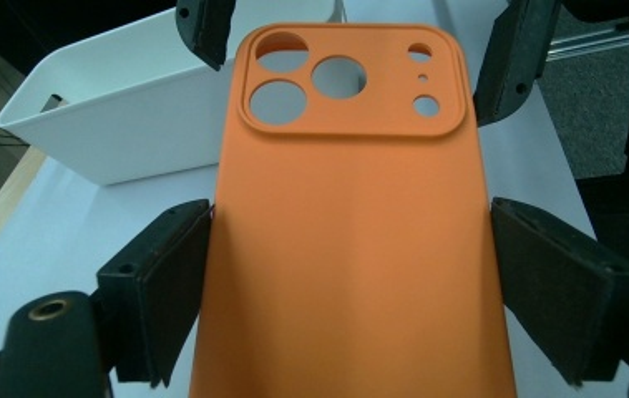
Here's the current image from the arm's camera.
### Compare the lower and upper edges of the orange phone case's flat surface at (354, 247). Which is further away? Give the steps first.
Normal (right, down, forward): x=-0.01, y=-0.34, z=-0.94
Result: The upper edge.

